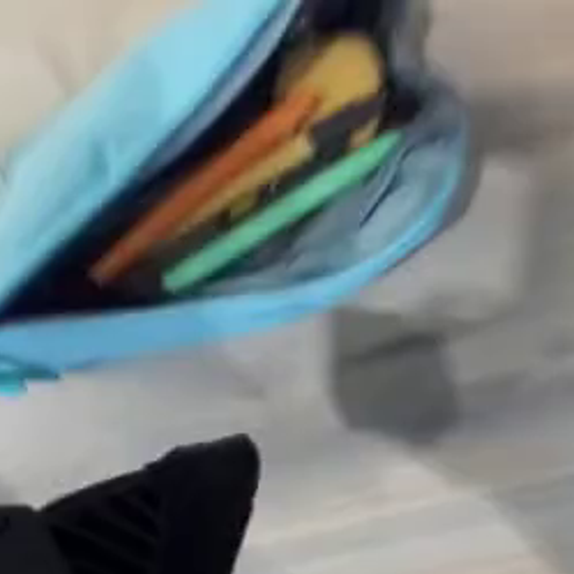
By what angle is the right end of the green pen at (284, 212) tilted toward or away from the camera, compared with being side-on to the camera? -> Toward by 5 degrees
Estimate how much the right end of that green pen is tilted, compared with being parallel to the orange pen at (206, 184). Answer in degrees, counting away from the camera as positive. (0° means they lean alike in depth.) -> 3
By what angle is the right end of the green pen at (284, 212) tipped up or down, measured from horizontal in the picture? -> Up by 32 degrees
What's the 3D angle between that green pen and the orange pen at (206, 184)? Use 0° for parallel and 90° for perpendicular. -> 7 degrees
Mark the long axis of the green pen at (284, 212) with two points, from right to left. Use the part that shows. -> (403, 137) and (164, 289)
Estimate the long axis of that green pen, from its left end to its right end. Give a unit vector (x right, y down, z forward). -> x=0.83, y=-0.54, z=-0.14
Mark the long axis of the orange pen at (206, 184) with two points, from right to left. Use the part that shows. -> (317, 93) and (93, 278)
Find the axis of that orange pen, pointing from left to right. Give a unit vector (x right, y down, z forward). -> x=0.76, y=-0.61, z=-0.20
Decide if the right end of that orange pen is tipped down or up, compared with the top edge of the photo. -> Up
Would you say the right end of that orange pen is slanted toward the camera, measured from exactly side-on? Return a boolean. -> True
